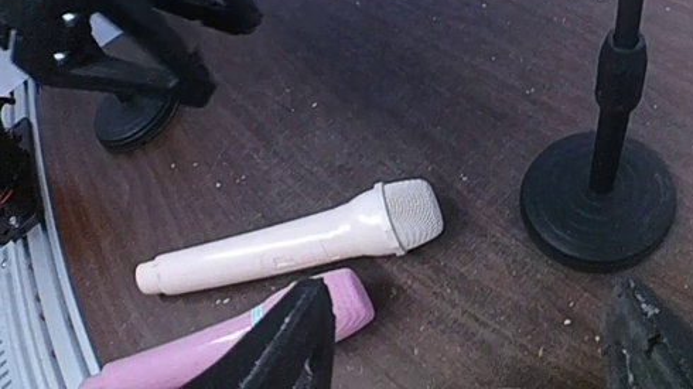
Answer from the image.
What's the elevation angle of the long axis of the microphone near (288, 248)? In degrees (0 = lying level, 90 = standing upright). 6°
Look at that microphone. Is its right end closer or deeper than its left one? closer
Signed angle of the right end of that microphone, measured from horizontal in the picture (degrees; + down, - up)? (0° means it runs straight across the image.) -15
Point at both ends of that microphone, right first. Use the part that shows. (438, 203) and (136, 283)
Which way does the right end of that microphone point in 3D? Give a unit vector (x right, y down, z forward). [0.92, -0.30, -0.26]
